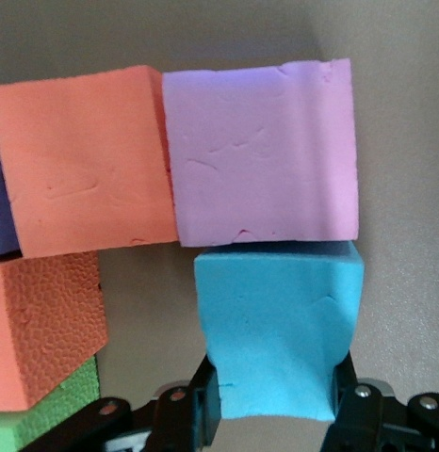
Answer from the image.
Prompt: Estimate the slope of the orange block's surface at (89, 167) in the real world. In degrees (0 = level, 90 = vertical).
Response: 1 degree

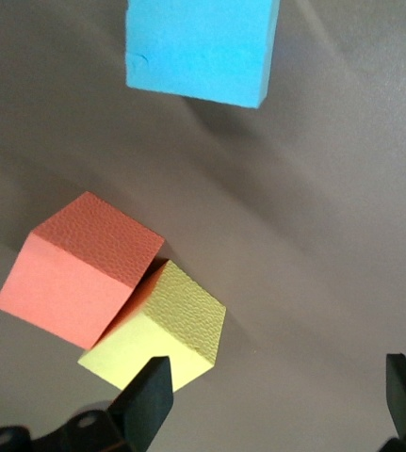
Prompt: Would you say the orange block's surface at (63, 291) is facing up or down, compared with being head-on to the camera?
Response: Down

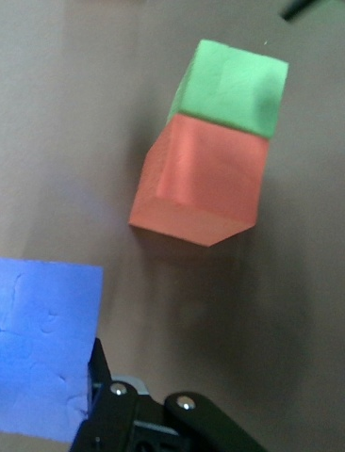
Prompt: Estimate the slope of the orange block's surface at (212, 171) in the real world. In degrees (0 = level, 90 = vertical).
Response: 1 degree

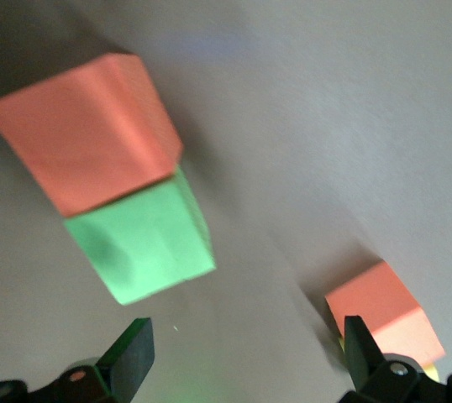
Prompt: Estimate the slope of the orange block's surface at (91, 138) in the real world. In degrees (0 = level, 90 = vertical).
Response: 6 degrees

